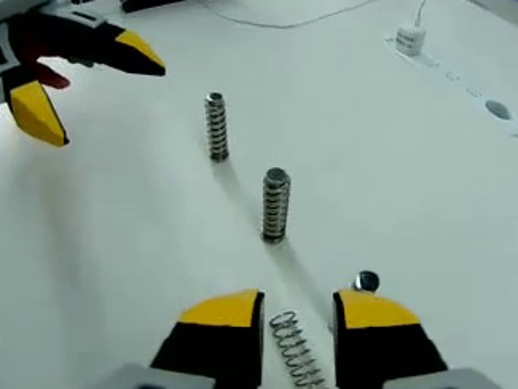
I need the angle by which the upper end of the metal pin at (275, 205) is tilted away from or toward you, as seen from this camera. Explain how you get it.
Ends: upper (278, 168); lower (272, 243)
Axis, lower to upper (right, down, forward): x=0.02, y=-0.66, z=-0.75
Result: Toward me by 51 degrees
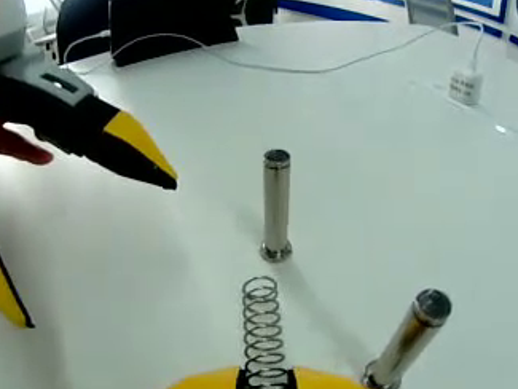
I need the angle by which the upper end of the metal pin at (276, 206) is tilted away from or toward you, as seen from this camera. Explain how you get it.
Ends: upper (276, 150); lower (276, 262)
Axis, lower to upper (right, down, forward): x=-0.03, y=-0.78, z=-0.63
Result: Toward me by 42 degrees
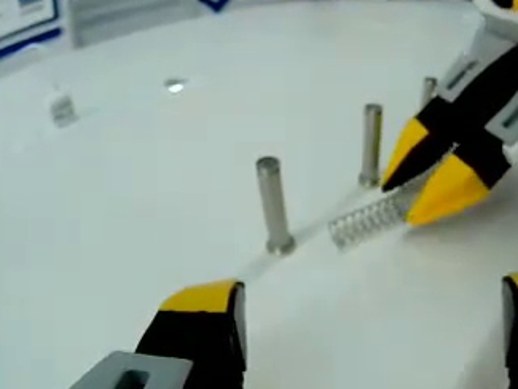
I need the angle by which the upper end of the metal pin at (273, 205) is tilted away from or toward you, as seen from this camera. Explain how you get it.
Ends: upper (266, 156); lower (283, 254)
Axis, lower to upper (right, down, forward): x=-0.14, y=-0.75, z=-0.64
Result: Toward me by 43 degrees
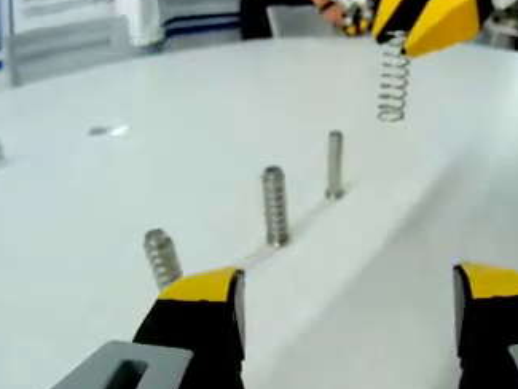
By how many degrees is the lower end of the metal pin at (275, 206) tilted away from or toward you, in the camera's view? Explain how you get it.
Ends: lower (278, 246); upper (273, 166)
Axis, upper to lower (right, down, forward): x=0.06, y=0.84, z=0.54
Result: Away from me by 35 degrees
